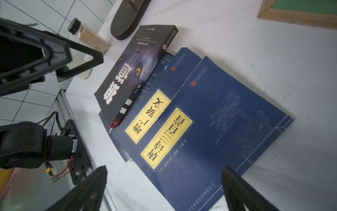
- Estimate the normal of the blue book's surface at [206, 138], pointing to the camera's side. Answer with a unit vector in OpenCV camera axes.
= [-0.30, -0.14, -0.95]
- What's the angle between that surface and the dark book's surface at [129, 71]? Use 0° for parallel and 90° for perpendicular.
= 23 degrees
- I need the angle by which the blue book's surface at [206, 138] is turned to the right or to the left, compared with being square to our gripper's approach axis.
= Left by 23 degrees
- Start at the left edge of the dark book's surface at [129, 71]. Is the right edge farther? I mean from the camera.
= No
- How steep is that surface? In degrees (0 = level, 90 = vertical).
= 10 degrees
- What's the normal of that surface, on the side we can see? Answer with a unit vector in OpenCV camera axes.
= [-0.55, -0.37, -0.75]
